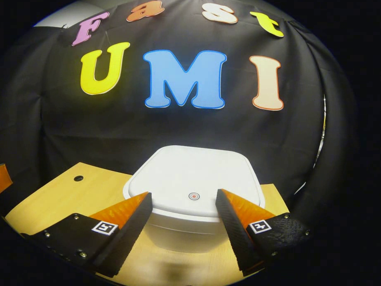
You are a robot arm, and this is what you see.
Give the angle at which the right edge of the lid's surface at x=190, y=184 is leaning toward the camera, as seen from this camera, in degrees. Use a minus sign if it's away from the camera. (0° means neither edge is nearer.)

-6

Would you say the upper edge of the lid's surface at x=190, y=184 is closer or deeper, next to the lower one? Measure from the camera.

Deeper

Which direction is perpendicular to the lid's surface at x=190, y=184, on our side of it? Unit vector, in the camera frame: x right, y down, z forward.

x=0.06, y=-0.91, z=-0.41

